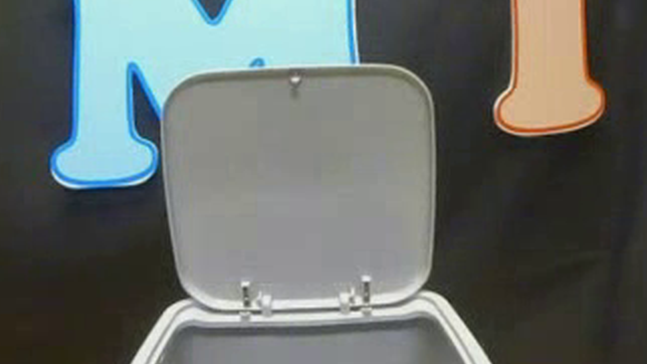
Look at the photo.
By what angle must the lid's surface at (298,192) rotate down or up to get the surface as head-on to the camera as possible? turn it 13° up
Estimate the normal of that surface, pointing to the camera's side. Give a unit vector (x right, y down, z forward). x=0.03, y=0.21, z=-0.98
